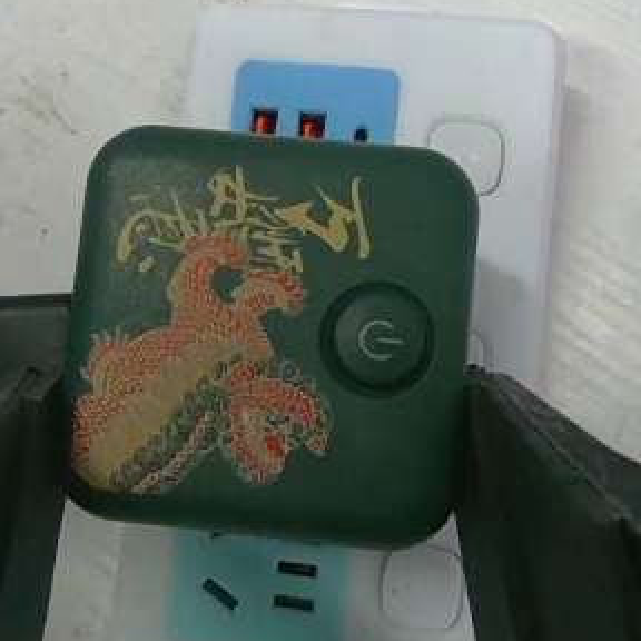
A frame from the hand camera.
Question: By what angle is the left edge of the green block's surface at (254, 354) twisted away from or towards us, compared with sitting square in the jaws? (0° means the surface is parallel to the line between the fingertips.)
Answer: 5° away

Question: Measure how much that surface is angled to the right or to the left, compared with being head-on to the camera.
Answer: 6° left

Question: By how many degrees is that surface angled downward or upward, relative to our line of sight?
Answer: 2° up

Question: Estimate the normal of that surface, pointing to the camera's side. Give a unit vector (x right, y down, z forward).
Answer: x=-0.04, y=-0.07, z=-1.00

